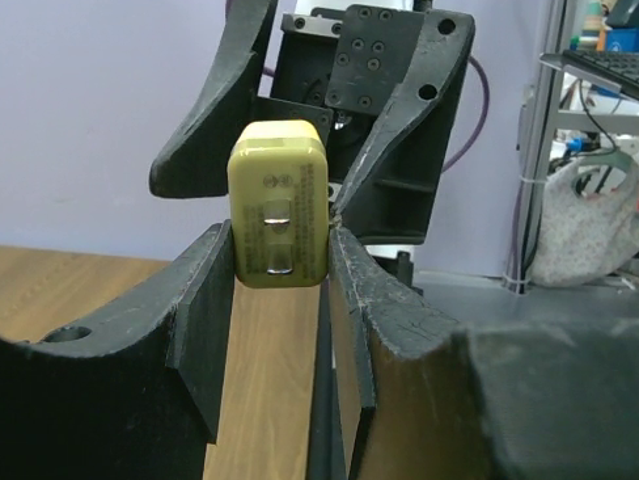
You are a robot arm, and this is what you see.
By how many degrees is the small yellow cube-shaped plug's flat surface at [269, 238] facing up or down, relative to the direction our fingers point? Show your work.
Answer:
Normal (right, down, forward): (0.09, 0.44, -0.89)
Fingers: (-0.02, -0.85, 0.53)
Result: Up by 31 degrees
